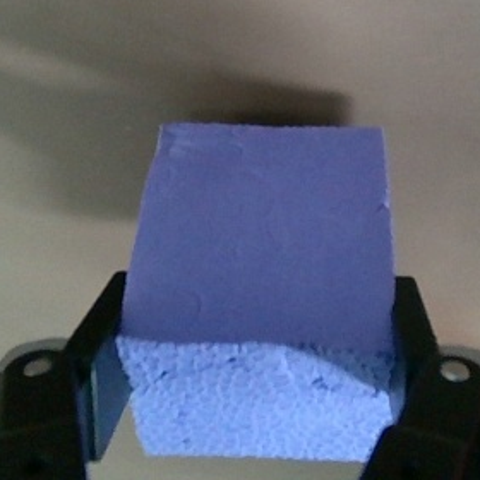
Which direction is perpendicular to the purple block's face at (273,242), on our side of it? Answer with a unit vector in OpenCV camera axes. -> x=-0.04, y=-0.54, z=-0.84
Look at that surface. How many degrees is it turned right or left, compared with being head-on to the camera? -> 0°
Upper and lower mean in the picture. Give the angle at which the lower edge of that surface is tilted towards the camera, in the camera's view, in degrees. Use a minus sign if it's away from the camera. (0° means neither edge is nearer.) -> 33
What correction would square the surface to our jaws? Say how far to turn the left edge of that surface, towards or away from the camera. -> Turn it away from the camera by 3°
